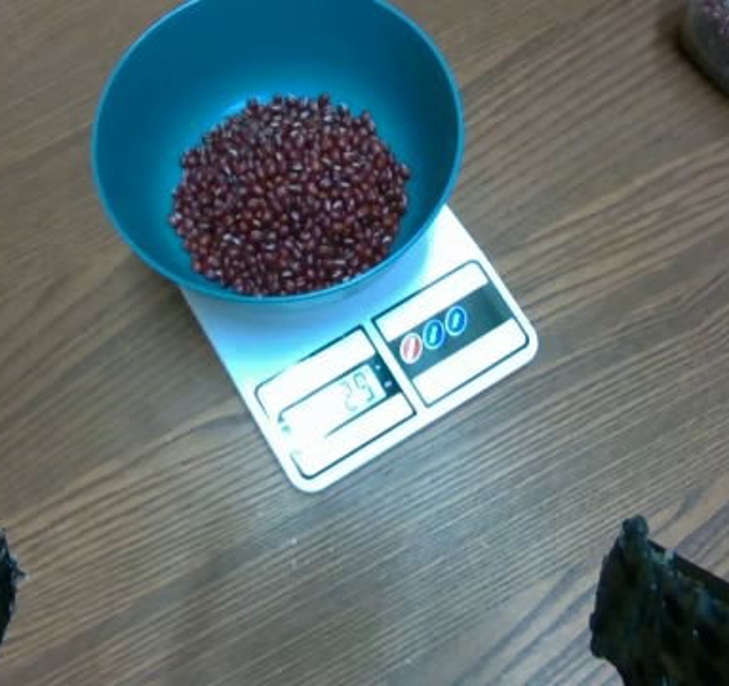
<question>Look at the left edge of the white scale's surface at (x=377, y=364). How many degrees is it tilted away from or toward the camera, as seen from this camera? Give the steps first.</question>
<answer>Normal (right, down, forward): [0.08, -0.19, -0.98]
Result: toward by 6 degrees</answer>
